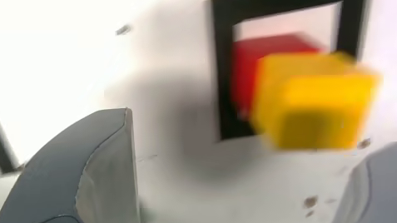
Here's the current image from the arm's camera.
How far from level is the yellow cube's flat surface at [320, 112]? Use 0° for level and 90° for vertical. 8 degrees
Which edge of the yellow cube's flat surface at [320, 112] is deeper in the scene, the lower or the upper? the lower edge
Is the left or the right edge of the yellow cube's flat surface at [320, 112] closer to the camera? the left edge
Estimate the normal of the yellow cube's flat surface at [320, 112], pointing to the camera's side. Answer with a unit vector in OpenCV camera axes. [0.12, 0.31, -0.94]
